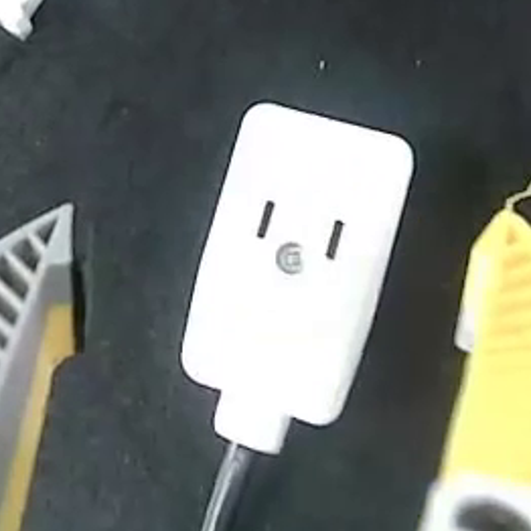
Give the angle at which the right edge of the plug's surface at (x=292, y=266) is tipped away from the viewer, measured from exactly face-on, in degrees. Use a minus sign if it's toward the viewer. -6
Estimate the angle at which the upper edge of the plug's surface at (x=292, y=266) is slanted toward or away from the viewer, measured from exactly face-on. away from the viewer by 7°
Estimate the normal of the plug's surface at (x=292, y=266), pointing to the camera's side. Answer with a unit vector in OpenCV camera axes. x=-0.13, y=-0.12, z=-0.98
